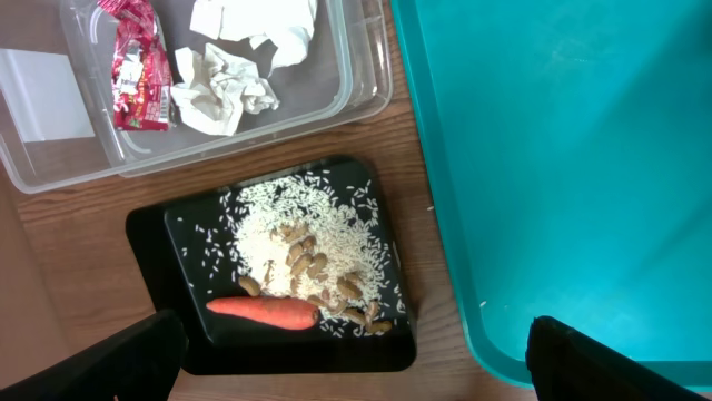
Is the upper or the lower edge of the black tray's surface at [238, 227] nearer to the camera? the upper edge
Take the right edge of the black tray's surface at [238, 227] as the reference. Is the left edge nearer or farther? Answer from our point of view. farther
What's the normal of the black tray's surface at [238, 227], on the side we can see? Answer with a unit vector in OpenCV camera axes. x=-0.34, y=0.22, z=-0.92
